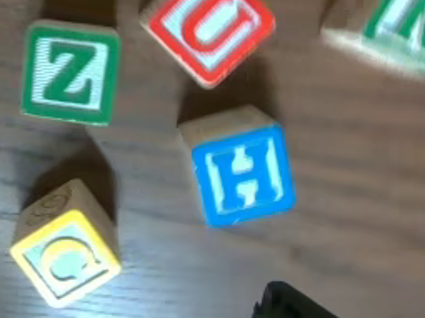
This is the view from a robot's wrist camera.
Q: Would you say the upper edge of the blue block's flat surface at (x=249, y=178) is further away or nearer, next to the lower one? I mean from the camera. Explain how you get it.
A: Normal (right, down, forward): (0.21, 0.30, -0.93)
Result: nearer
